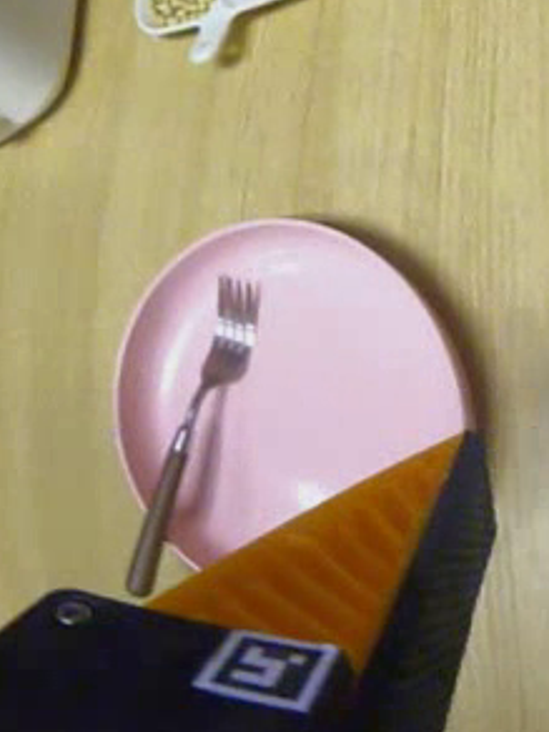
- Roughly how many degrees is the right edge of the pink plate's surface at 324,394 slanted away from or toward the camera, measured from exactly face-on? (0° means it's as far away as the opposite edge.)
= 34° toward
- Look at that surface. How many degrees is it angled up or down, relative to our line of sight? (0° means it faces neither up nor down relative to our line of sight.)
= 3° down
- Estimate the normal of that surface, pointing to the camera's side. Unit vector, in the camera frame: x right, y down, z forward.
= (-0.61, 0.00, -0.79)
